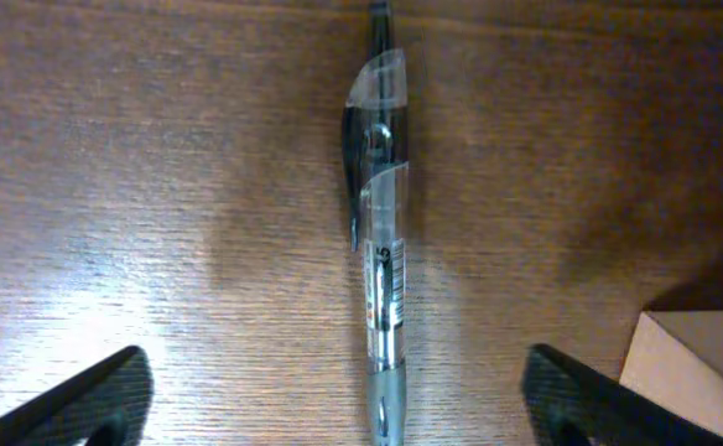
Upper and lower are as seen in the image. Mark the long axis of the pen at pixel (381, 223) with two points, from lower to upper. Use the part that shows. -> (390, 445) and (372, 2)
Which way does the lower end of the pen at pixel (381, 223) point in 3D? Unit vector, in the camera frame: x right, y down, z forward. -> (0.06, 0.94, 0.34)
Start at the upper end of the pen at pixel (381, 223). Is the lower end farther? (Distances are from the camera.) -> yep
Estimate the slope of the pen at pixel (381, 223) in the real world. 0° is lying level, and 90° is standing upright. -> 2°
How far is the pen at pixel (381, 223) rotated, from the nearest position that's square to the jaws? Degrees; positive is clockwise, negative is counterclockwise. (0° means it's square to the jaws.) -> -5
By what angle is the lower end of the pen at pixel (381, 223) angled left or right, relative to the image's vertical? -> 2° right
